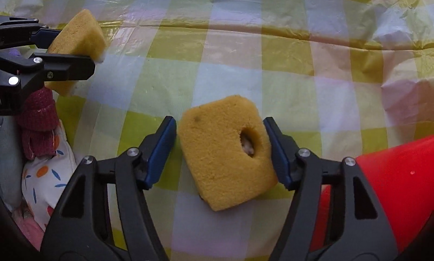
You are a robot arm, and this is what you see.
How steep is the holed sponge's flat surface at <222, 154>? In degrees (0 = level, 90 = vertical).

2°

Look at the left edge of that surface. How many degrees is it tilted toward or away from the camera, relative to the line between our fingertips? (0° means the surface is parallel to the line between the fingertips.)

Toward by 2°

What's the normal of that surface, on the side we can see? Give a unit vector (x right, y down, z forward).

x=0.02, y=-0.16, z=-0.99

